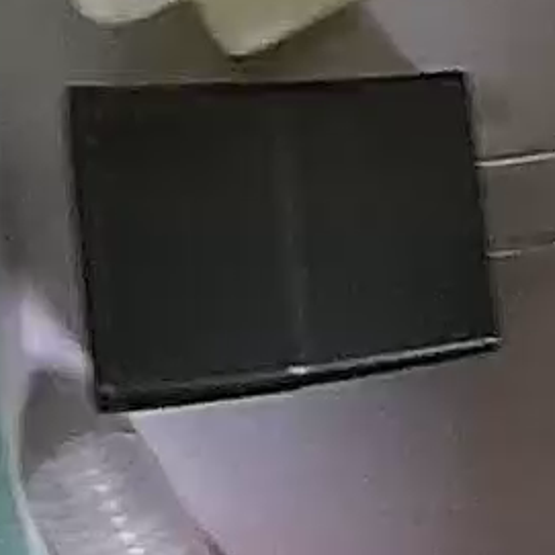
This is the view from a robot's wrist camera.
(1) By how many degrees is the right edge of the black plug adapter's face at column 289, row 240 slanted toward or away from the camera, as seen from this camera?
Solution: Away by 6°.
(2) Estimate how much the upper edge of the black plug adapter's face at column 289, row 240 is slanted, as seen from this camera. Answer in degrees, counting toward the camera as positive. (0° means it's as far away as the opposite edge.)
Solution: 5
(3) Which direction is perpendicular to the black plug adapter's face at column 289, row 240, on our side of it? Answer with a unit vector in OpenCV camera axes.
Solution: [0.09, 0.12, -0.99]
